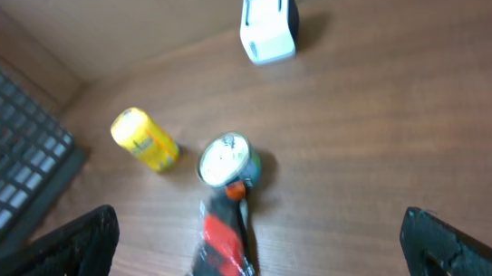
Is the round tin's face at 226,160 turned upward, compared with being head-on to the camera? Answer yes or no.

yes

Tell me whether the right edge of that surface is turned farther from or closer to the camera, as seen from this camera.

closer

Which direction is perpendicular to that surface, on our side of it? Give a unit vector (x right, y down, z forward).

(-0.54, -0.53, -0.66)

